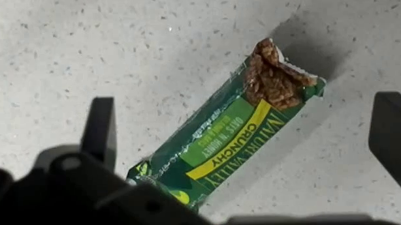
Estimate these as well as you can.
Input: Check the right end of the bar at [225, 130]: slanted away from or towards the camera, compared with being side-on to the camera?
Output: towards the camera
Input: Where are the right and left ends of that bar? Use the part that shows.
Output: [303, 57] and [147, 203]
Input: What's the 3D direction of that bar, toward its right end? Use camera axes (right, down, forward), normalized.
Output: [0.69, -0.67, -0.28]
